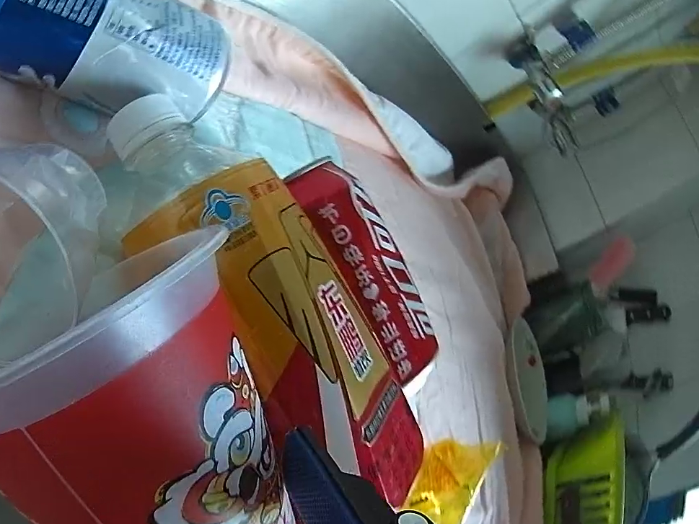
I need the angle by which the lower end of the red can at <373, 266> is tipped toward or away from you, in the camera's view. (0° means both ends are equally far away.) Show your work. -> Ends: lower <424, 377>; upper <312, 160>
Axis, upper to lower (right, down, forward): (0.48, 0.87, 0.12)
Result: Away by 10 degrees
